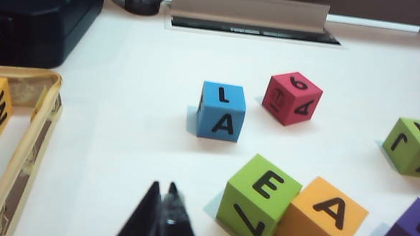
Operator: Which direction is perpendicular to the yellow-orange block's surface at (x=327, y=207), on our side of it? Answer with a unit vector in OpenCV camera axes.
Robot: [0.20, -0.75, -0.63]
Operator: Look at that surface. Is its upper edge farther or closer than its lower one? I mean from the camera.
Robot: farther
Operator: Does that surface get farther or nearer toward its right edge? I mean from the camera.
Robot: farther
